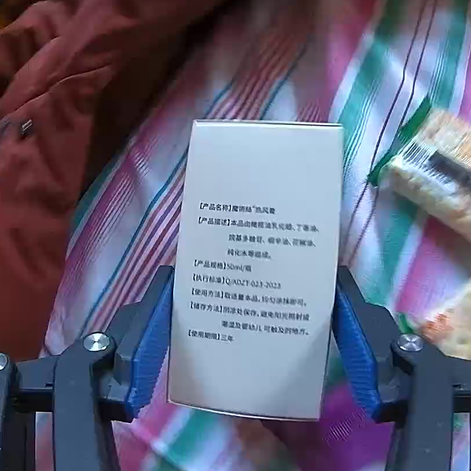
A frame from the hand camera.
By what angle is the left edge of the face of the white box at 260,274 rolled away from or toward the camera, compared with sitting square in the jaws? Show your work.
Normal (right, down, forward): x=-0.18, y=-0.10, z=-0.98
Line between the fingertips: x=1.00, y=0.01, z=-0.03
Result: 9 degrees away from the camera.
